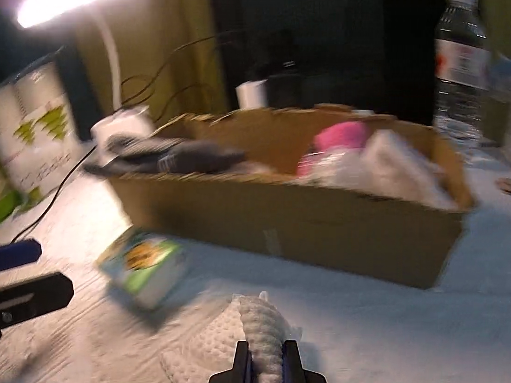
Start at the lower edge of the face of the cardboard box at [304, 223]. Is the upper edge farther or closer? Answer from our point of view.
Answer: Closer.
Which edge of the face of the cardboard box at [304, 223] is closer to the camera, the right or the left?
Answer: Right.
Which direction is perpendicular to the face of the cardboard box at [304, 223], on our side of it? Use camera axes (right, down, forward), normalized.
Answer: [-0.36, 0.65, -0.67]
